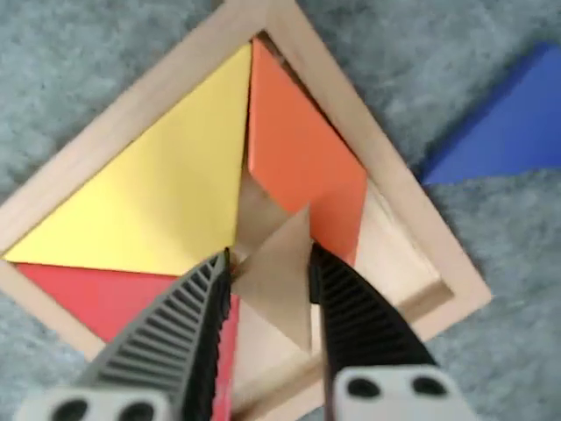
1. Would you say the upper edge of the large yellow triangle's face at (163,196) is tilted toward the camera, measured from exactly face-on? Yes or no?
yes
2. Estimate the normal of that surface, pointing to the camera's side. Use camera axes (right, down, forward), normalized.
(0.01, 0.44, -0.90)
